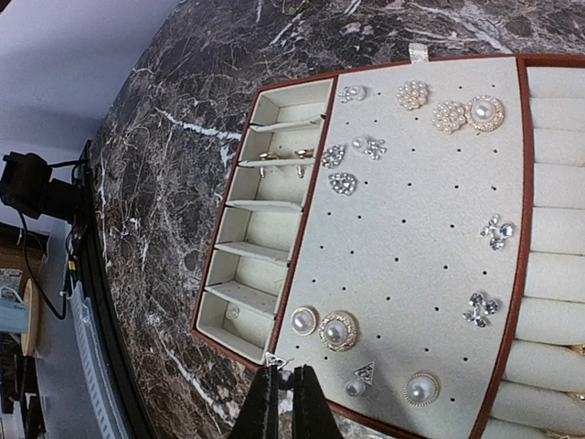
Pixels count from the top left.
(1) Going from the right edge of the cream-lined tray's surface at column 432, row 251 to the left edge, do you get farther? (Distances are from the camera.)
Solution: Yes
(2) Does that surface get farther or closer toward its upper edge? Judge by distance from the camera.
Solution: Farther
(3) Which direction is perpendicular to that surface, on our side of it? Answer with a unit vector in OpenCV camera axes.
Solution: [-0.58, -0.25, -0.77]
